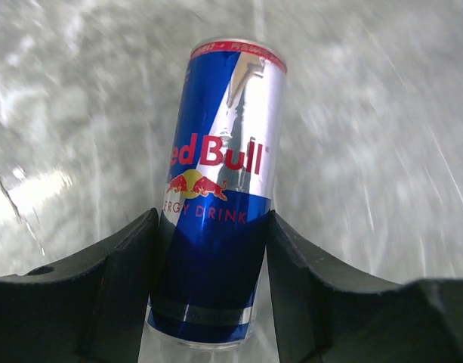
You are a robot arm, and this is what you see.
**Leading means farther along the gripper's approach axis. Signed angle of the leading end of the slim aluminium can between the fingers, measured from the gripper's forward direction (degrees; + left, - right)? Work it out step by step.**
Ends: upper (x=238, y=38); lower (x=198, y=348)
Axis, lower to upper (right, down, forward): x=0.12, y=-0.98, z=0.15
Fingers: x=0.00, y=-0.77, z=0.64
Result: -8

